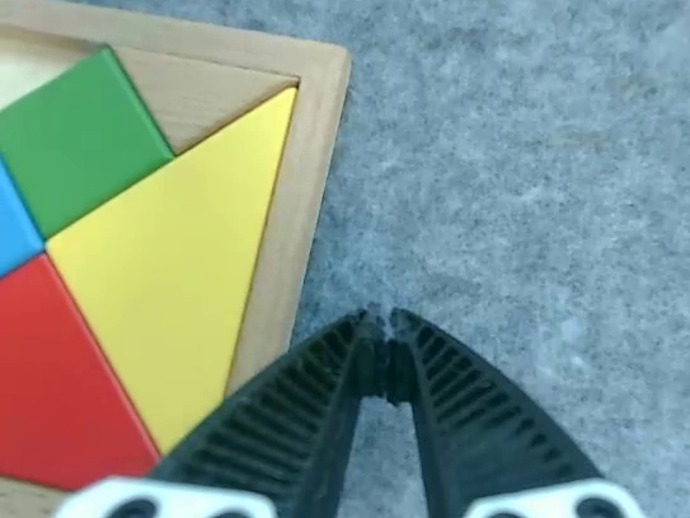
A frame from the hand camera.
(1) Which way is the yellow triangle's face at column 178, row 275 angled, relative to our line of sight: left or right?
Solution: left
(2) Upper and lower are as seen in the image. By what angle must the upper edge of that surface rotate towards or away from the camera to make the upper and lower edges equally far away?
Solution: turn it 5 degrees towards the camera
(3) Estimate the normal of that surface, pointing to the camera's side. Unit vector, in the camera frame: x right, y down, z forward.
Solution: [-0.13, -0.11, -0.99]
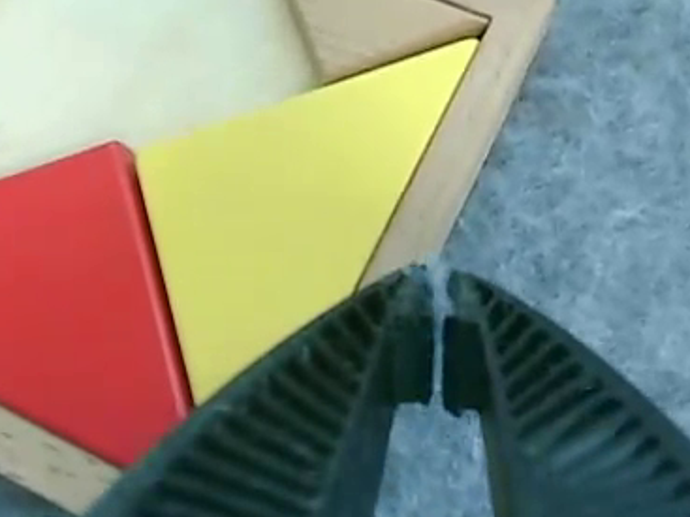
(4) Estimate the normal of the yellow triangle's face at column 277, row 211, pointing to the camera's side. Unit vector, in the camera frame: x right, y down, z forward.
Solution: [-0.16, -0.17, -0.97]
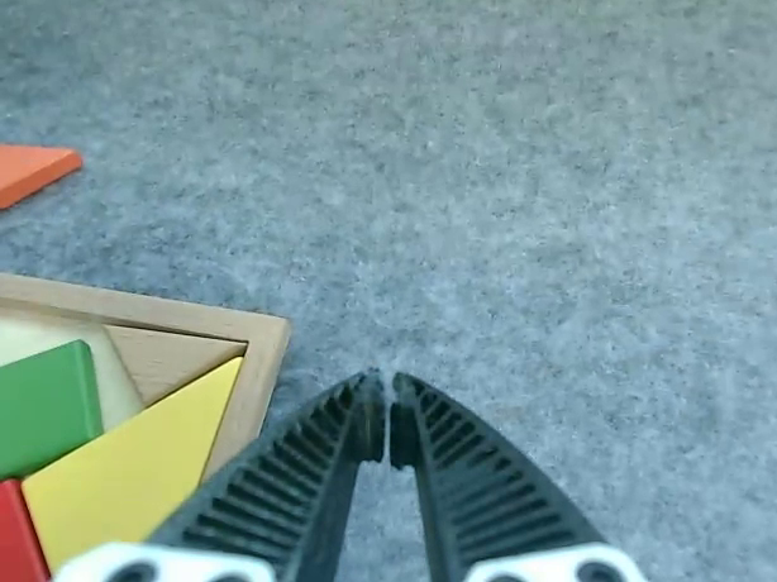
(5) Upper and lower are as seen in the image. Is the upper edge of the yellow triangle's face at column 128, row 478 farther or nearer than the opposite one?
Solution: farther
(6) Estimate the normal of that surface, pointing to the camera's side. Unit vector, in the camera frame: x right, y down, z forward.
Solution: [-0.04, -0.46, -0.89]
